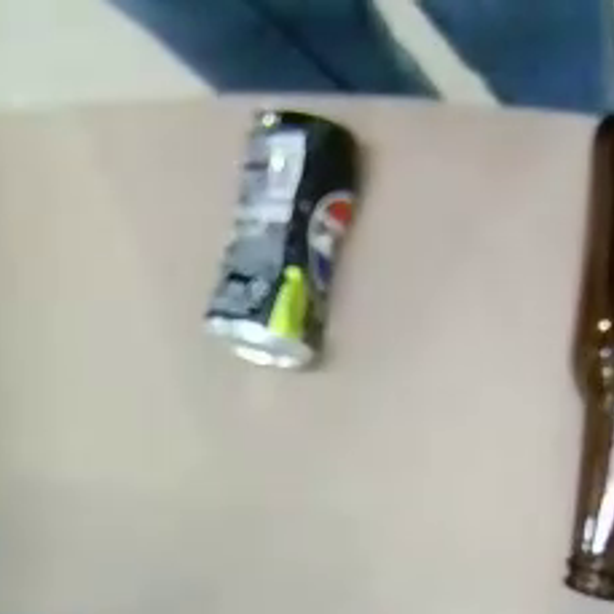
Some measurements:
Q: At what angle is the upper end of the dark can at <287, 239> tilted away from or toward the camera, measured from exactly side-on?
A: 17° away
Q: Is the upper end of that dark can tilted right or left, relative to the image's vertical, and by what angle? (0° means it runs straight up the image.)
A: 12° right
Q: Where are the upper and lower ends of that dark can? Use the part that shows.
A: <312, 115> and <260, 363>
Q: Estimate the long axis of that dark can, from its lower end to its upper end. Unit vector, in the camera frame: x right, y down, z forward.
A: (0.23, -0.95, 0.23)
